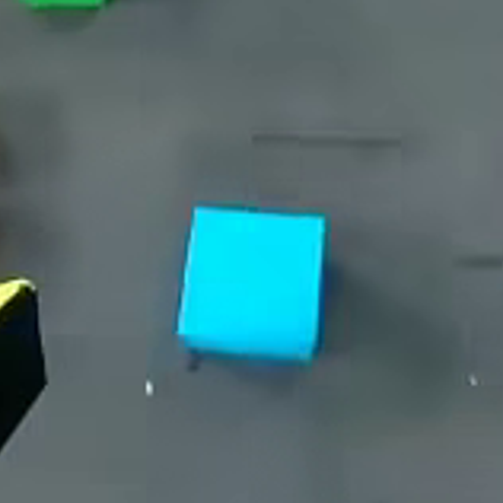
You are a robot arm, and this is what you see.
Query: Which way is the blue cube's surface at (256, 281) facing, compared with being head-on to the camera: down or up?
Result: Up.
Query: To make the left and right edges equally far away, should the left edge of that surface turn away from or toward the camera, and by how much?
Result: Turn it toward the camera by 3°.
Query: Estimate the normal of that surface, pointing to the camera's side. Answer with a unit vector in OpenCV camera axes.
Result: (-0.06, -0.27, -0.96)
